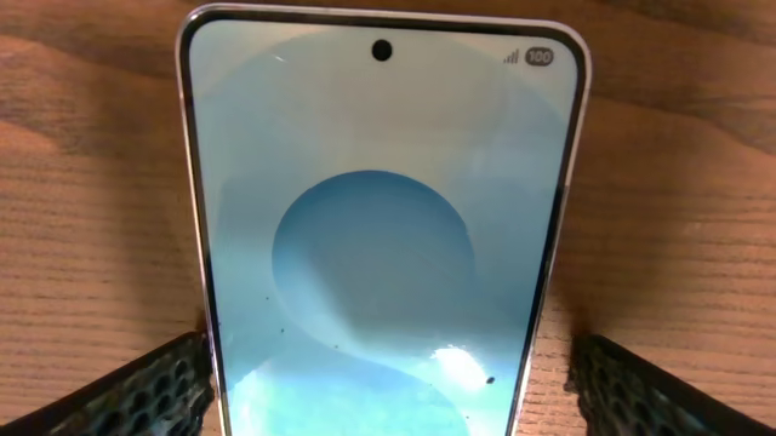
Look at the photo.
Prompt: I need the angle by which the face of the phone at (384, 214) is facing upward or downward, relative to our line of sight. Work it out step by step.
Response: Normal (right, down, forward): x=0.00, y=0.32, z=-0.95
Result: 18 deg down.

